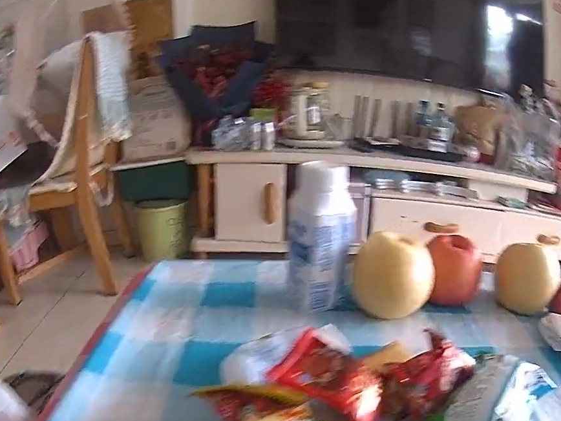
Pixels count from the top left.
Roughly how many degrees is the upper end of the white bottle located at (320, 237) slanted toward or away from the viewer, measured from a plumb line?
4 degrees away from the viewer
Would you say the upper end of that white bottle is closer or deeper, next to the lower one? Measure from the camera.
Closer
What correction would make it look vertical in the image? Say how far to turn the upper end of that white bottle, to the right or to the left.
Turn it 6 degrees to the left
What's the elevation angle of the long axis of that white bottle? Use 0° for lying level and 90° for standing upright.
86 degrees
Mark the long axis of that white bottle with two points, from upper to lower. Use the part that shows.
(327, 162) and (310, 312)
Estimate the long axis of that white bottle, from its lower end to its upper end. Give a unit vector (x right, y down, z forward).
x=0.07, y=-0.97, z=-0.21
